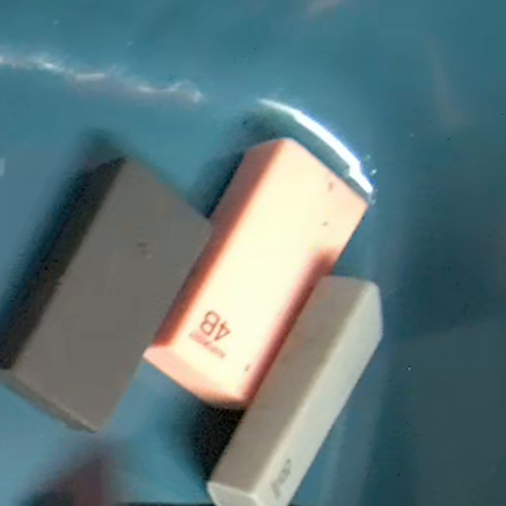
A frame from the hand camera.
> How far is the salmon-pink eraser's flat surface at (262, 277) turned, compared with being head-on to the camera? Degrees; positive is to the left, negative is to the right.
-45
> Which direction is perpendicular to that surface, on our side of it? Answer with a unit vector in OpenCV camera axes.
(0.70, -0.08, -0.71)
